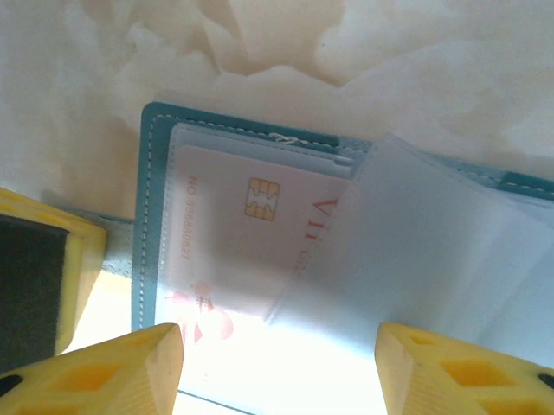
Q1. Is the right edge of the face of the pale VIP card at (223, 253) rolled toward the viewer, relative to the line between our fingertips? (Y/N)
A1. Y

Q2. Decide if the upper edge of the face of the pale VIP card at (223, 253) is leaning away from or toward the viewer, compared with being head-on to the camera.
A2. Toward

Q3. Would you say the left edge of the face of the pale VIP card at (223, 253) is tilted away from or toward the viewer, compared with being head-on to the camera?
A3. Away

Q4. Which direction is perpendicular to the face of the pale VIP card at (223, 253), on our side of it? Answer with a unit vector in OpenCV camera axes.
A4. (-0.23, 0.22, -0.95)

